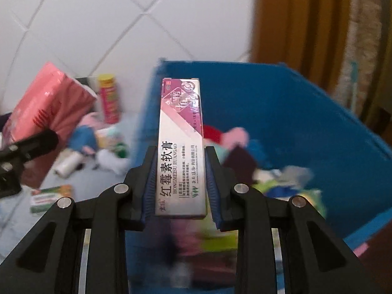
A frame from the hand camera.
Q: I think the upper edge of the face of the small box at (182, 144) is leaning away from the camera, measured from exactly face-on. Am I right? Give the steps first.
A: Normal (right, down, forward): [0.06, -0.25, -0.97]
Result: yes
